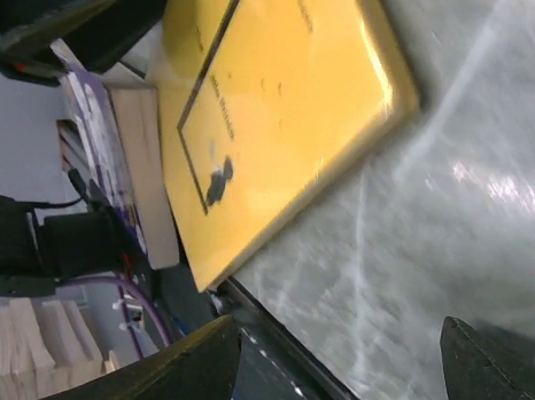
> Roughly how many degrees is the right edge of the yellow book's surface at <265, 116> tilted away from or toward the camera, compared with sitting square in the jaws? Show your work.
Normal (right, down, forward): (-0.87, 0.11, -0.48)
Line between the fingertips: (0.98, -0.02, -0.20)
Result: Toward by 49°.
